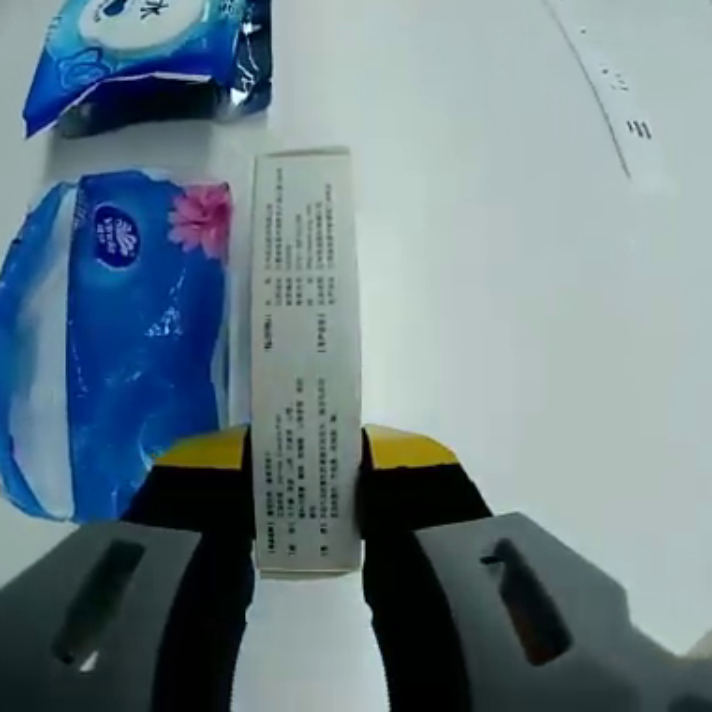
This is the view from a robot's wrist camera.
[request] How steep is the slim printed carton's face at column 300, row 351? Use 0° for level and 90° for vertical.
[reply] 2 degrees.
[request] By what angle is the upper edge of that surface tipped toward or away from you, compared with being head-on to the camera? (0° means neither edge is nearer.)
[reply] Toward by 1 degree.
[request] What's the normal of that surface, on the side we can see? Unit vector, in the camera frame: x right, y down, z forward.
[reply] (0.11, 0.02, -0.99)
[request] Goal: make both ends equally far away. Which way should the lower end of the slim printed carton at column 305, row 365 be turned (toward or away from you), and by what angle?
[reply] Turn it toward me by 4 degrees.
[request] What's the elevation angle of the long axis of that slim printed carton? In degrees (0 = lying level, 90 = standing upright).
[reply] 2 degrees.
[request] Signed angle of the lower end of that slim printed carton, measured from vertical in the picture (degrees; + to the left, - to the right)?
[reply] -1
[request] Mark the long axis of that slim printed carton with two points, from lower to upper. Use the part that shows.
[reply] column 311, row 578 and column 301, row 149
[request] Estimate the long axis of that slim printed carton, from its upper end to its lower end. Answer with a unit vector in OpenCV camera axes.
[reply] (0.04, 1.00, 0.02)
